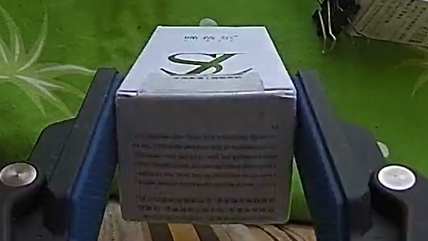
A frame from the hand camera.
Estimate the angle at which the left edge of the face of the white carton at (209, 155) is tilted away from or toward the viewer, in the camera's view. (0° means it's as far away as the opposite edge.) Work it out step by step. Normal (right, down, forward): [-0.04, 0.40, -0.92]
Result: Away from the viewer by 3°
